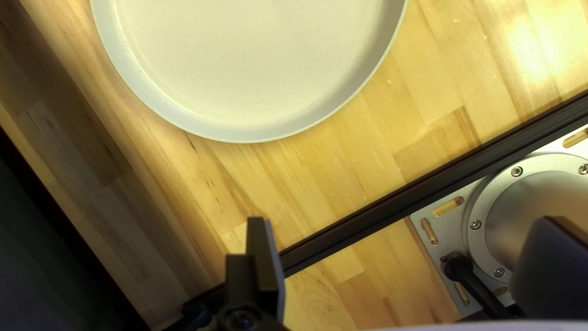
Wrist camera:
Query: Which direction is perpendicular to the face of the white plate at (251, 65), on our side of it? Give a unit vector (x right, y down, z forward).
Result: x=0.11, y=0.17, z=-0.98
